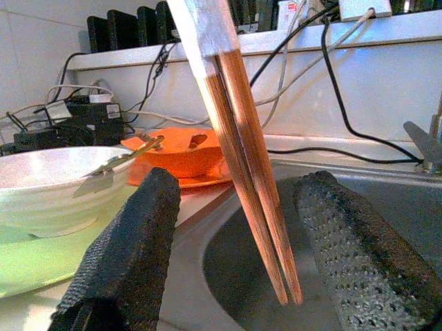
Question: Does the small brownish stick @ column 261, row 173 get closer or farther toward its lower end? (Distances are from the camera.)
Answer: Farther.

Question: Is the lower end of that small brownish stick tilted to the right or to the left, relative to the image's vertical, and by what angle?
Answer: 16° right.

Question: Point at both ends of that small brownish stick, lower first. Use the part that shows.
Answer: column 299, row 303 and column 225, row 51

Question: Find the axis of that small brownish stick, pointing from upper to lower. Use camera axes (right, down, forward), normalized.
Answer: (0.31, 0.83, 0.46)

